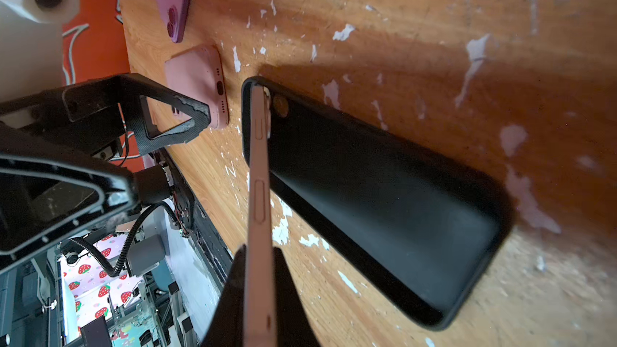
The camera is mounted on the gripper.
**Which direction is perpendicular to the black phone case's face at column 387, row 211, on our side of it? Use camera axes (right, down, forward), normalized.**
[-0.67, 0.34, -0.66]

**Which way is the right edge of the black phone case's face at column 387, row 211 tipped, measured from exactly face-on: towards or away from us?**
towards us

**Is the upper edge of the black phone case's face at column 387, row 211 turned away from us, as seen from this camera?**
no

